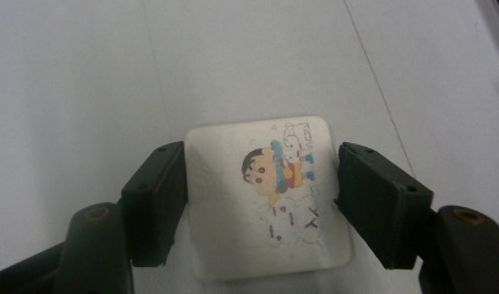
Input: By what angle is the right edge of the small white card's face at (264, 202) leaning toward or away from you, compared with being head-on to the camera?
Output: 3° away.
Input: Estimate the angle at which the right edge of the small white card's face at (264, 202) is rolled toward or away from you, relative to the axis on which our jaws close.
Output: 3° toward.
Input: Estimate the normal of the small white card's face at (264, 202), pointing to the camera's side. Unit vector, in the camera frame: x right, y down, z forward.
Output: (0.00, -0.18, -0.98)
